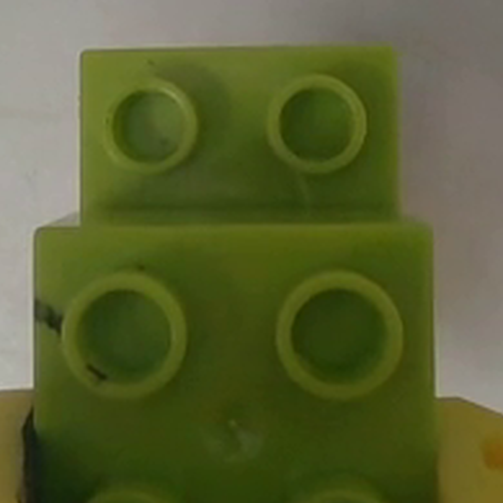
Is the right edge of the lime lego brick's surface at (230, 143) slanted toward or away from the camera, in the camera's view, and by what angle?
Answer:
4 degrees toward
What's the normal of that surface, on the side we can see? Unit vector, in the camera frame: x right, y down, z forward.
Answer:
x=-0.05, y=0.11, z=-0.99
